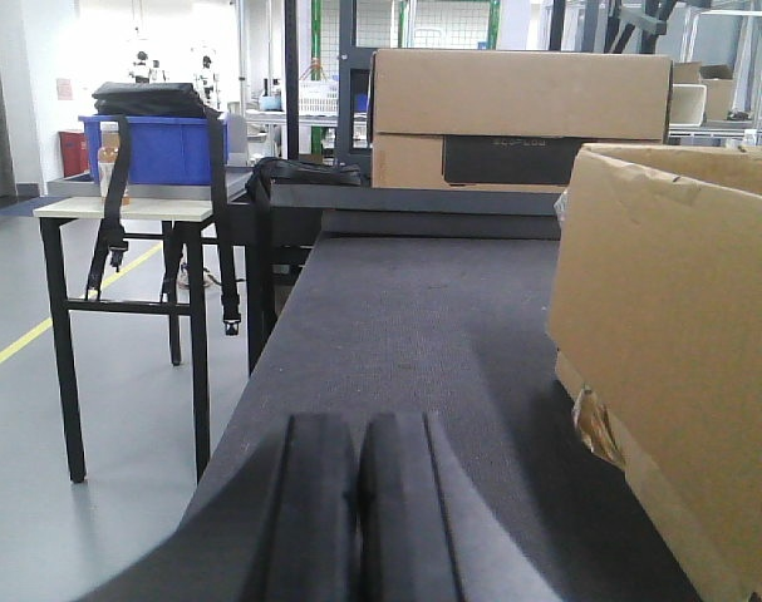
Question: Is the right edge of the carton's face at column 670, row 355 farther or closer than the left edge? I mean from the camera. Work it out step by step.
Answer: Normal (right, down, forward): x=-1.00, y=-0.02, z=-0.05
Result: closer

